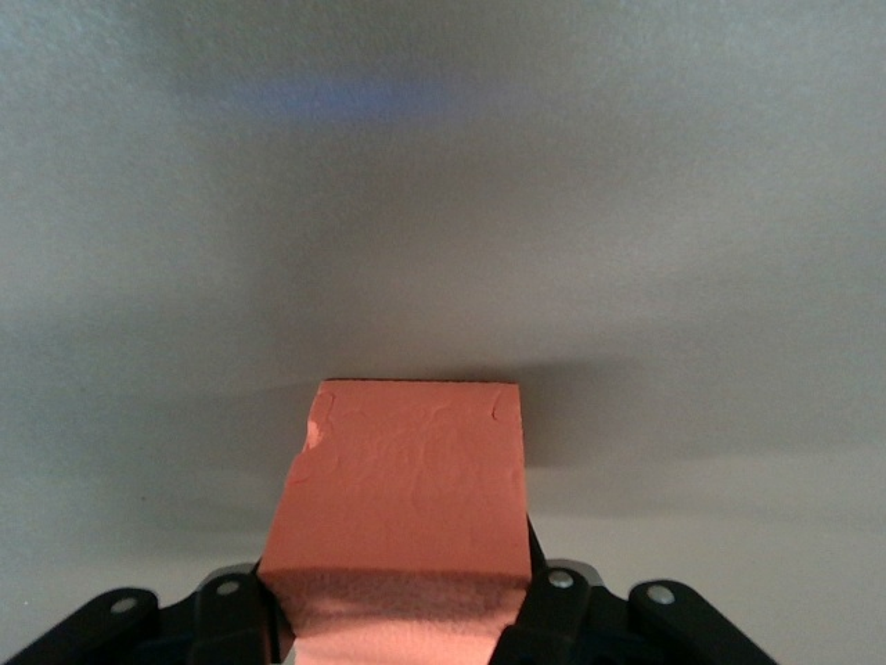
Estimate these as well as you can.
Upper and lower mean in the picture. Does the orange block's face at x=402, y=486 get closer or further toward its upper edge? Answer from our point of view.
further
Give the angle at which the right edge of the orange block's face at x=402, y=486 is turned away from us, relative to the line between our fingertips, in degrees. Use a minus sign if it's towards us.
-1
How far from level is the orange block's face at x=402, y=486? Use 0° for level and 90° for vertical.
87 degrees
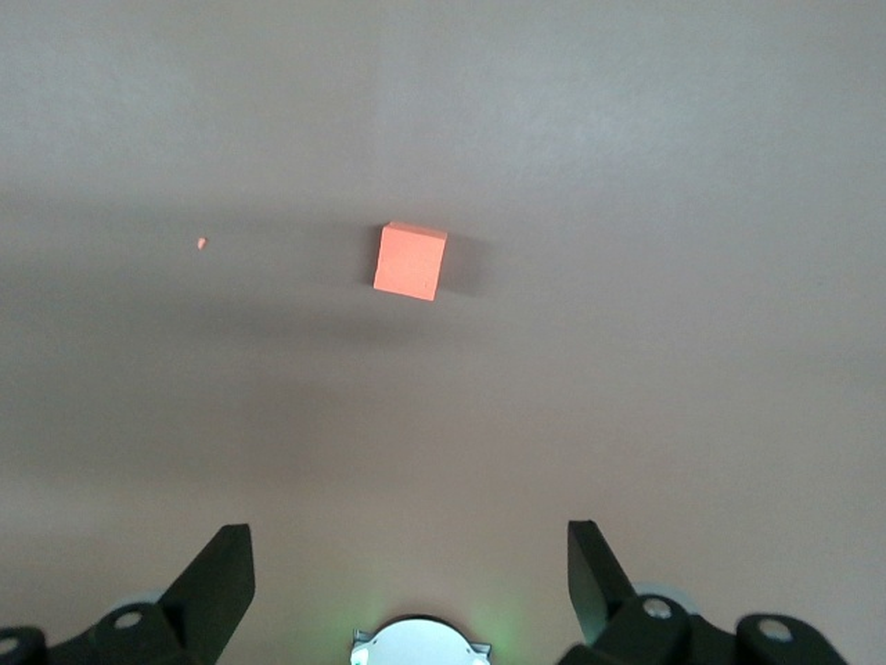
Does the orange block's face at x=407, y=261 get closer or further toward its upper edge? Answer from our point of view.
closer
